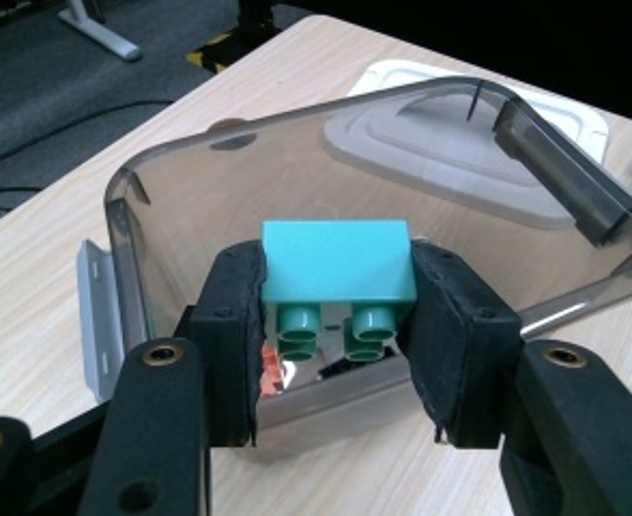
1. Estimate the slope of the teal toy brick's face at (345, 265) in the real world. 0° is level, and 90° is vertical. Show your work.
Normal (right, down, forward): [0.08, -0.51, -0.86]
Up: [0.00, -0.60, -0.80]
Result: 8 deg
